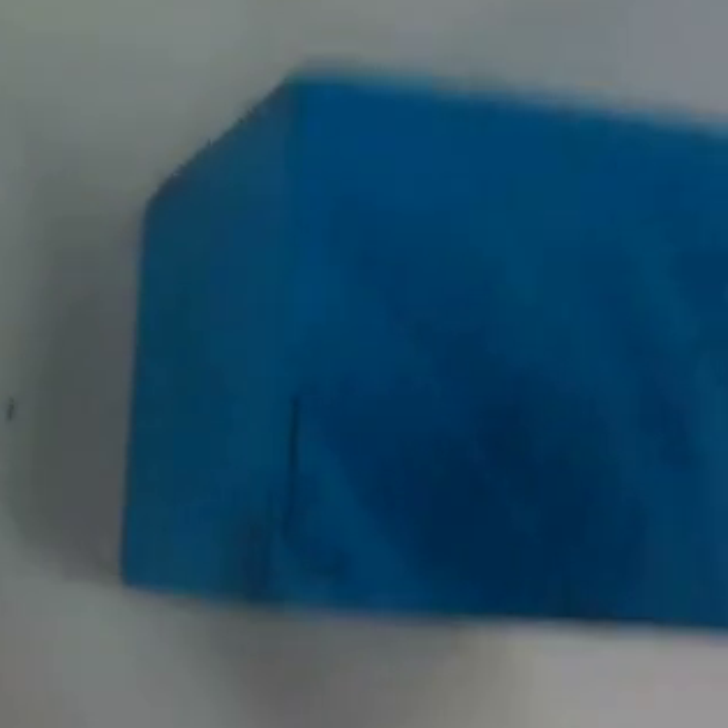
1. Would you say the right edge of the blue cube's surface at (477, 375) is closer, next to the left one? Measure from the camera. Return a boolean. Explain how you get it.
Normal (right, down, forward): (0.41, -0.11, -0.91)
Result: False
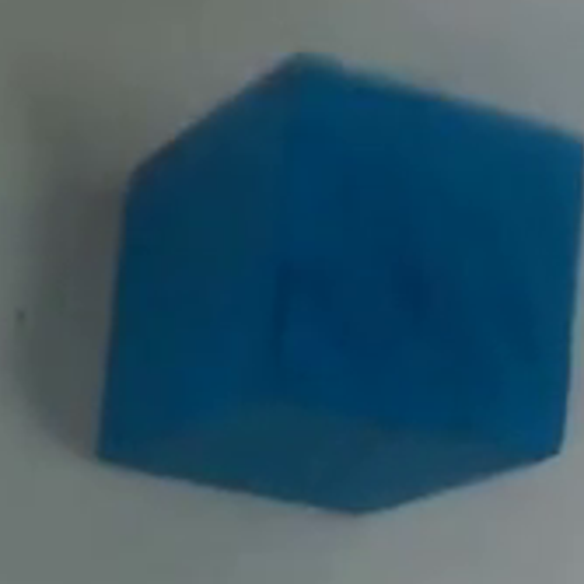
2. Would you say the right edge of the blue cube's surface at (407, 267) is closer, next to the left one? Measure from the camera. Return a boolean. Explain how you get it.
Normal (right, down, forward): (0.50, -0.28, -0.82)
Result: False
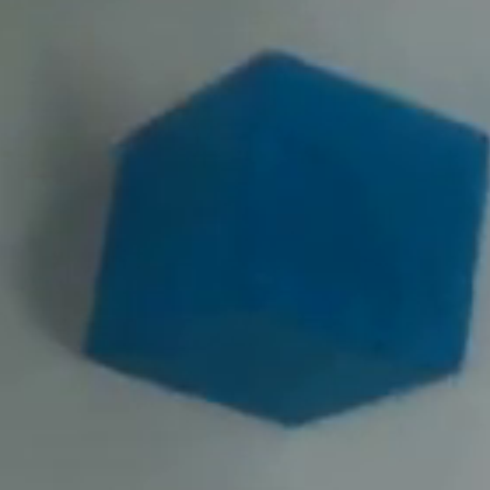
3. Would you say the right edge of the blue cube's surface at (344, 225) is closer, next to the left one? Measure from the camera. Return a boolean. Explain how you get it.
Normal (right, down, forward): (0.54, -0.28, -0.79)
Result: False
